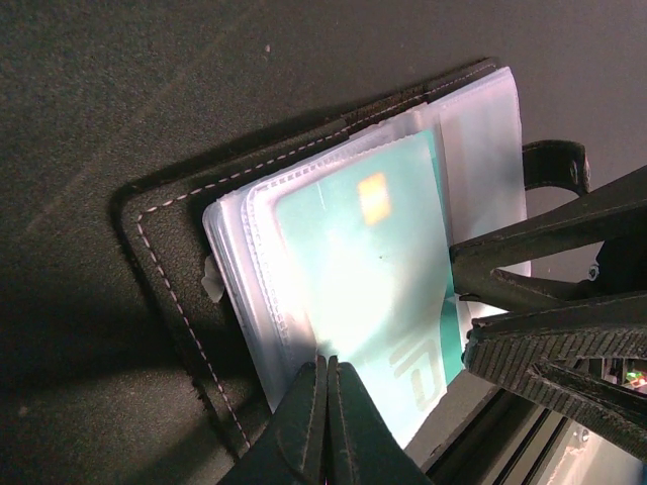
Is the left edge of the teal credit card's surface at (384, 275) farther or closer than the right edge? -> closer
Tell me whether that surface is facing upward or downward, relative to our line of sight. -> down
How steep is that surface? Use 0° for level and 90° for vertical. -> 2 deg
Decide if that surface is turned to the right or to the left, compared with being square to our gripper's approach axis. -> right
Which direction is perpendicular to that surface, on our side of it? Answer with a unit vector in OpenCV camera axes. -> [0.66, 0.11, -0.75]
